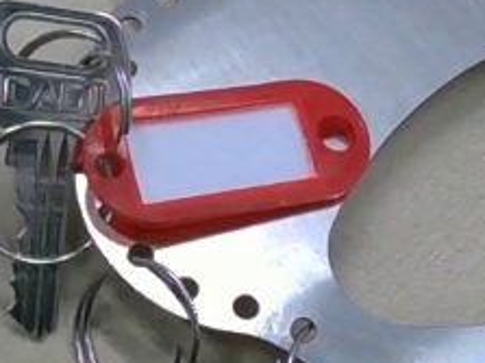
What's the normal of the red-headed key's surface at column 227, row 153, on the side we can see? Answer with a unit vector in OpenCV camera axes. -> x=0.15, y=-0.42, z=-0.90
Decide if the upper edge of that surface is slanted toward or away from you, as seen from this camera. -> away
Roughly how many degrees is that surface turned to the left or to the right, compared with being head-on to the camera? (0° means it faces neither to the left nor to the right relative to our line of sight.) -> right by 9 degrees
